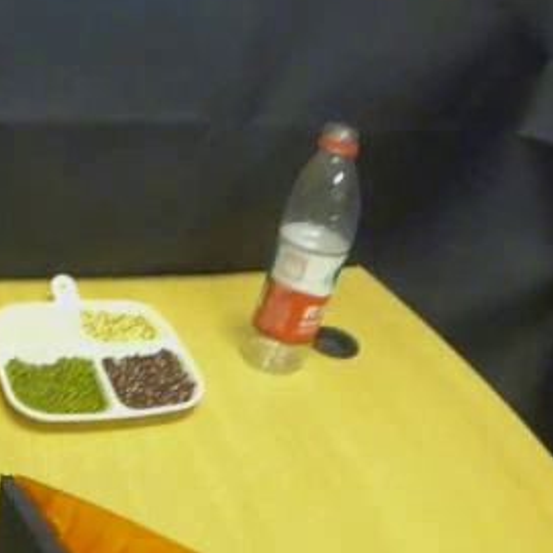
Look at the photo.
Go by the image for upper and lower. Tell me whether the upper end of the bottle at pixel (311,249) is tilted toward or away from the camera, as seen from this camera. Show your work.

Ends: upper (343,123); lower (266,371)
Axis, lower to upper (right, down, forward): [0.29, -0.92, -0.26]
Result: toward the camera

